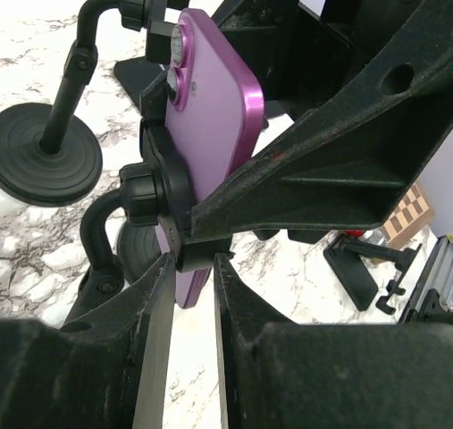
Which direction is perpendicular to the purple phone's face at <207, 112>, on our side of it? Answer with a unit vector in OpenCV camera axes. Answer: [-0.89, 0.18, -0.41]
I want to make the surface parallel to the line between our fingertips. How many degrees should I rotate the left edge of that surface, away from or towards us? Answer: turn it towards us by 66 deg
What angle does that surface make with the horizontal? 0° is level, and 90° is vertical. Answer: 74 deg
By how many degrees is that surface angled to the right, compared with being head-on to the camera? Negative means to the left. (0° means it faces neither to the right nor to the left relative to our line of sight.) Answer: -67
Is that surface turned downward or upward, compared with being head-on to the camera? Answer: down
